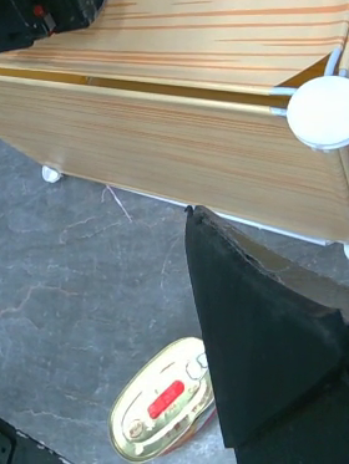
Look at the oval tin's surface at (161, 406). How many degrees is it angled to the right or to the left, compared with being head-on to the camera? 24 deg left.
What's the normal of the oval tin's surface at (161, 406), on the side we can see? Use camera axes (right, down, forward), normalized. [-0.38, -0.19, -0.91]
